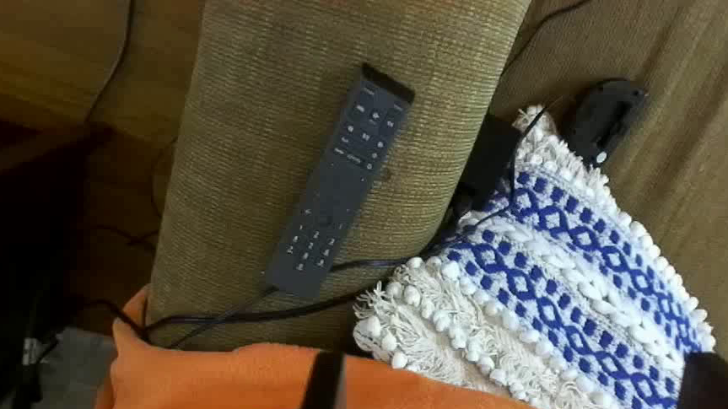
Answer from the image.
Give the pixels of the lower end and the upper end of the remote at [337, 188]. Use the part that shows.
[284, 292] and [393, 79]

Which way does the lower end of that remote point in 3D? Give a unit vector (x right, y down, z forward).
x=-0.47, y=0.87, z=0.13

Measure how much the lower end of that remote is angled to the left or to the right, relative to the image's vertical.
to the left by 27°

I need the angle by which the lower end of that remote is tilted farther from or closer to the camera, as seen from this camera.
farther from the camera by 8°

